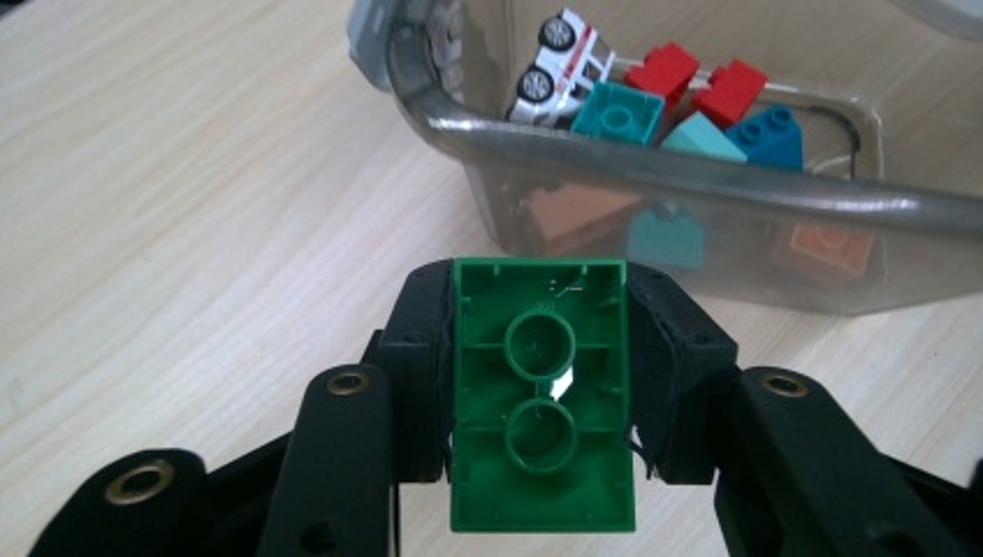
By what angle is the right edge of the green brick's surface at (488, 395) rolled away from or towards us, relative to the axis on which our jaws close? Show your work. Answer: Normal (right, down, forward): [0.03, -0.24, -0.97]
Line between the fingertips: [1.00, 0.00, 0.00]
Result: away by 2°
